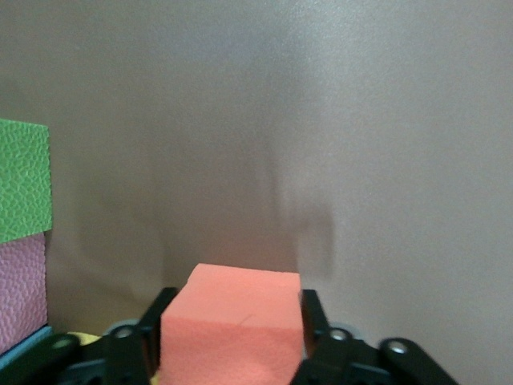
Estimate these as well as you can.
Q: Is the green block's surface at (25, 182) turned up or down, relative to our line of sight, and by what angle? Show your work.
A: Normal (right, down, forward): x=0.99, y=0.05, z=-0.11
Result: 3° down
